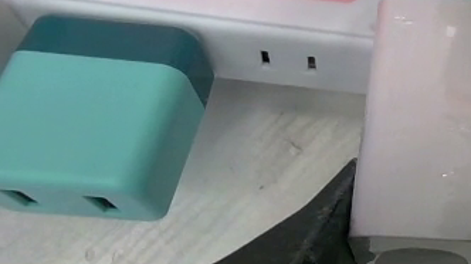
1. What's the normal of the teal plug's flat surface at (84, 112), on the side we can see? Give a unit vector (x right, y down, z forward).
[-0.15, -0.41, -0.90]
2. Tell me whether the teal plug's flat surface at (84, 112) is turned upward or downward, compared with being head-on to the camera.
Up.
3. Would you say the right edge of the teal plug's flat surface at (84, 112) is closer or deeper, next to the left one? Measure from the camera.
Closer.
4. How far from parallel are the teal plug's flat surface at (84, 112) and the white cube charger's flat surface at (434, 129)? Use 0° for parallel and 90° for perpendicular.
9 degrees.
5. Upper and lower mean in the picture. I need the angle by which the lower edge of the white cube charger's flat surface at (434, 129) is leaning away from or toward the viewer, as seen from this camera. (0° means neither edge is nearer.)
Toward by 21 degrees.
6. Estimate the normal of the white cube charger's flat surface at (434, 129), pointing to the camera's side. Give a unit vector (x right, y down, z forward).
[-0.29, -0.37, -0.88]
